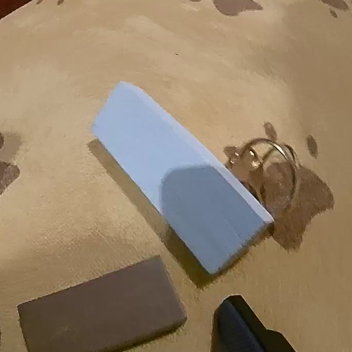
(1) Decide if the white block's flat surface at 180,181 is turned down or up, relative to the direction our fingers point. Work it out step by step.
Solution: Normal (right, down, forward): [-0.44, -0.12, -0.89]
Fingers: [-0.21, -0.14, 0.97]
Result: up
